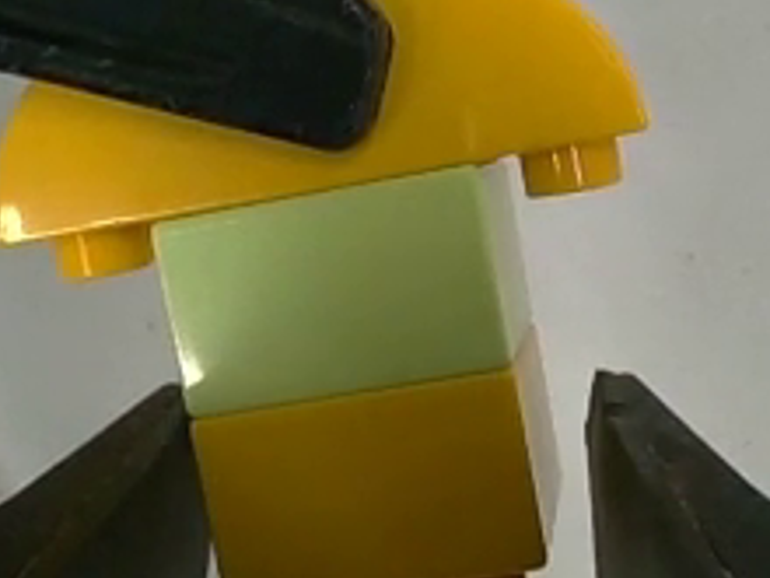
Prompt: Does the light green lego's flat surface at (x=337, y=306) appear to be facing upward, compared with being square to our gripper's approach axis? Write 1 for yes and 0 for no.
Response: 1

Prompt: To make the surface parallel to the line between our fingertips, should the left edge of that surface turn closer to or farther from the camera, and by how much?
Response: turn it 8 deg closer to the camera

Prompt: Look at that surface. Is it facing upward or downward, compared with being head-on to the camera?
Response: down

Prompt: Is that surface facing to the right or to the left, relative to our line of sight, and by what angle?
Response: 13 deg left

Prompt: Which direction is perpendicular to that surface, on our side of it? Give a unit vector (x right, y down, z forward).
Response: [-0.18, 0.16, -0.97]

